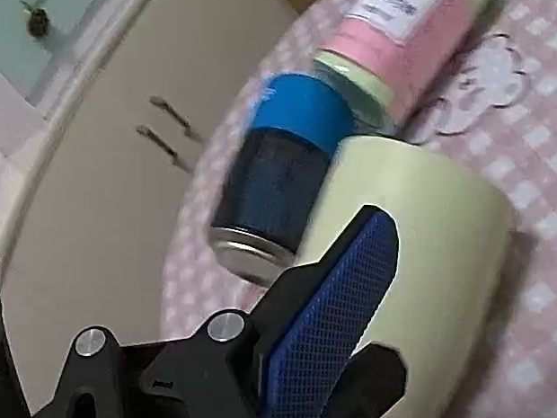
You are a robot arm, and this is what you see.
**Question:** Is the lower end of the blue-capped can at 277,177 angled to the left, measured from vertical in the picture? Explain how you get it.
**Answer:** Ends: lower 243,278; upper 317,78
Result: Yes

